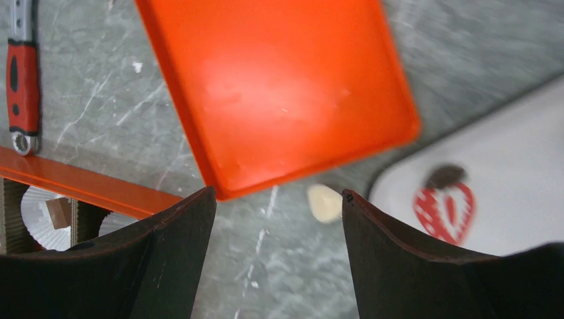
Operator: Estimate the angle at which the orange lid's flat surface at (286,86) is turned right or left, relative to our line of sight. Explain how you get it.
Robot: Normal (right, down, forward): [-0.29, 0.16, -0.95]
Result: 16 degrees left
